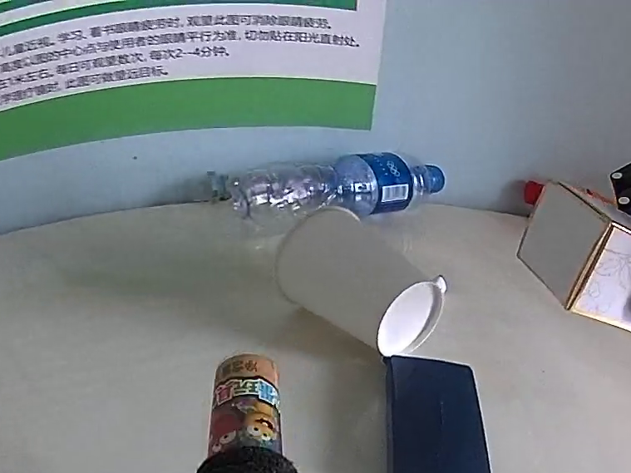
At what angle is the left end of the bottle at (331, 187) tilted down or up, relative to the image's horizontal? 7 deg down
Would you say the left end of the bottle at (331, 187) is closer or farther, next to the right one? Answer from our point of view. closer
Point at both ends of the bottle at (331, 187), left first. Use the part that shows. (218, 207) and (444, 179)
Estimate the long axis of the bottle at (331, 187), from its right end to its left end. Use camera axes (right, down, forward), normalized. [-0.88, 0.18, -0.44]
